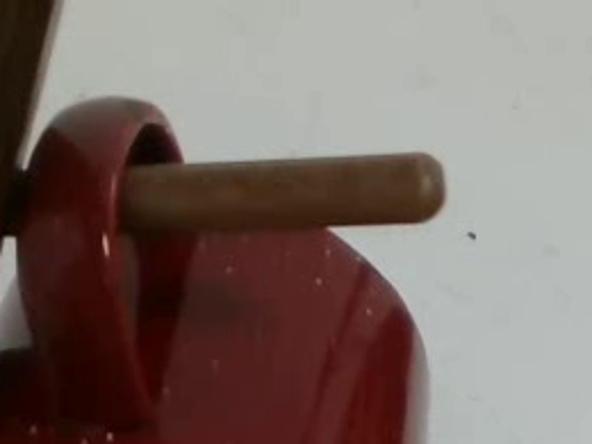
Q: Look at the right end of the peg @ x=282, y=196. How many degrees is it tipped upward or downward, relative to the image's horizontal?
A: Upward by 3°.
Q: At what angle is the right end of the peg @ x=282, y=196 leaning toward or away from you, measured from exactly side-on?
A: Toward me by 19°.
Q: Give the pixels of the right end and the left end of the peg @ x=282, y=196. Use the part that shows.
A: x=445, y=187 and x=122, y=204
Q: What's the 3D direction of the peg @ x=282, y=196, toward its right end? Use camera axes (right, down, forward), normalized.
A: [0.95, -0.04, -0.32]
